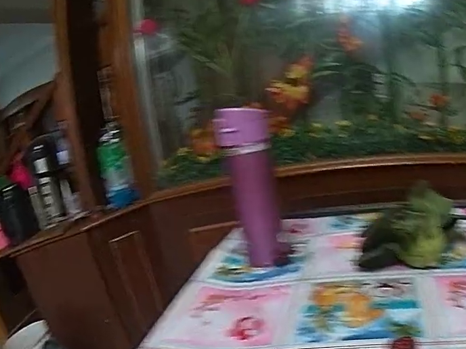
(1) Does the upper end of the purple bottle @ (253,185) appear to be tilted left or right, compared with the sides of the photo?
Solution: left
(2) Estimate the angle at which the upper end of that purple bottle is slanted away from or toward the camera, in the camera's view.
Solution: 12° toward
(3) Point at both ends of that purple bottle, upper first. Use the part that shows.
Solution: (242,104) and (266,266)
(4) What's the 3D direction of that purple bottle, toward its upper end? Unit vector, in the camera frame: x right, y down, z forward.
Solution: x=-0.19, y=-0.97, z=-0.16
